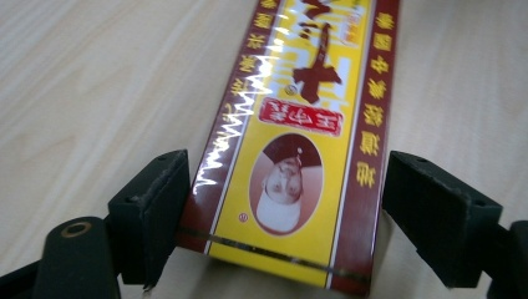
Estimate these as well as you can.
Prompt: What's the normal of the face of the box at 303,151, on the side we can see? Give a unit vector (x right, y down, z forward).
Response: x=-0.05, y=-0.34, z=-0.94

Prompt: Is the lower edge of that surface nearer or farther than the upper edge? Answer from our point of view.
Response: Nearer

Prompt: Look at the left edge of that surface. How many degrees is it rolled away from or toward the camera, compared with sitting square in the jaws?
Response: 3° away

